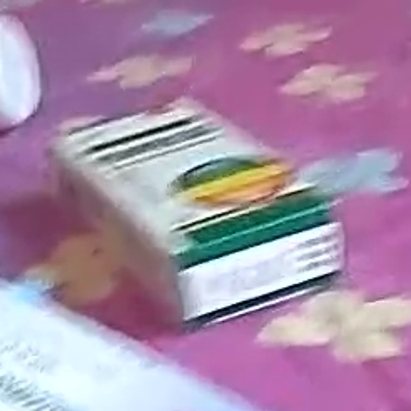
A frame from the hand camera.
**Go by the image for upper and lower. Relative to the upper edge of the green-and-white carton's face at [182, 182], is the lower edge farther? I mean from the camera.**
no

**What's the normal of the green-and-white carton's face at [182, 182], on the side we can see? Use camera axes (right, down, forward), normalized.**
[-0.13, -0.87, -0.47]

